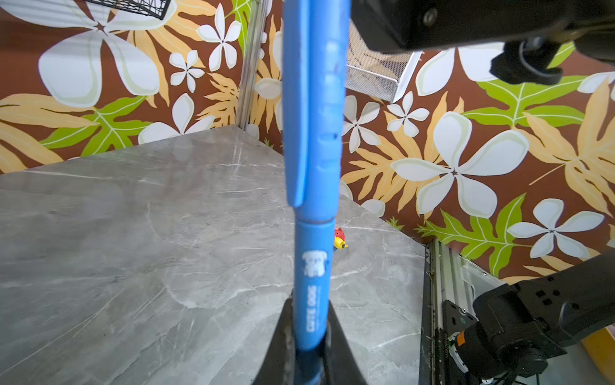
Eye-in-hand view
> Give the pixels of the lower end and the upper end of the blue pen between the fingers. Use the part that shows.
(311, 360) and (316, 0)
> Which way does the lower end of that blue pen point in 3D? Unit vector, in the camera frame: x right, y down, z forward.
[0.00, 0.95, 0.31]
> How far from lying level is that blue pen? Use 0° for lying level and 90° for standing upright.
64 degrees
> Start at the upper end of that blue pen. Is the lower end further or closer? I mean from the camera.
further
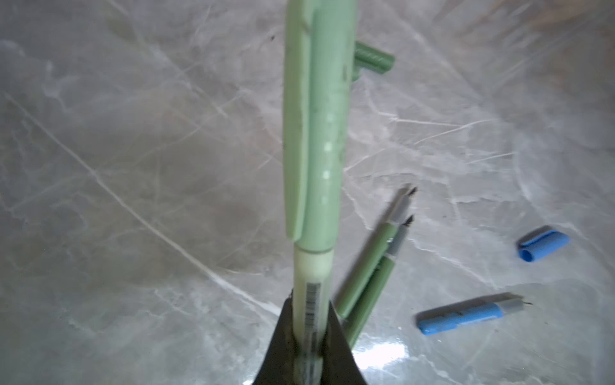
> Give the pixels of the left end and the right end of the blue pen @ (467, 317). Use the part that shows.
(419, 329) and (524, 302)
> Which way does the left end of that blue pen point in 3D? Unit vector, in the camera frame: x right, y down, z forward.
[-0.97, 0.07, -0.24]
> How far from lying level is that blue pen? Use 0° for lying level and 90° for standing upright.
0 degrees
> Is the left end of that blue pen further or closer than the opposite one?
closer
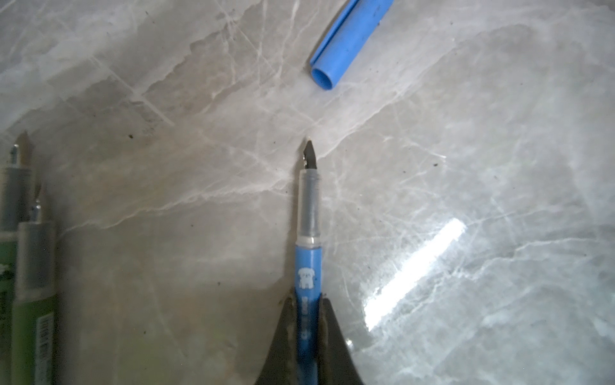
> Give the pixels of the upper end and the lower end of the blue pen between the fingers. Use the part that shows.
(309, 140) and (306, 384)
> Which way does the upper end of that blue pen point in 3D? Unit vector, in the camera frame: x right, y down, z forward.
[0.01, -0.98, 0.21]
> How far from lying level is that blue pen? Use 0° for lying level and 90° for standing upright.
9 degrees
